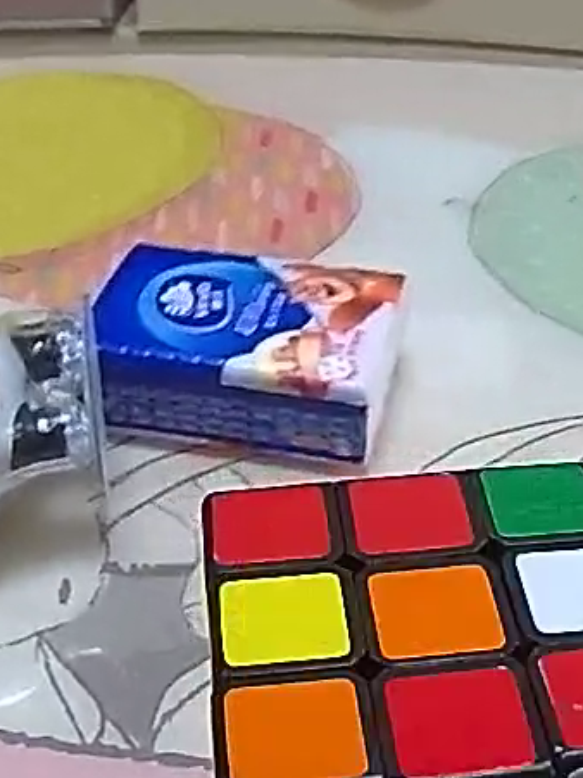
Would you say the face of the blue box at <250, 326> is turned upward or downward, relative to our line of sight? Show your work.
Normal (right, down, forward): x=0.03, y=-0.74, z=-0.67
Result: up
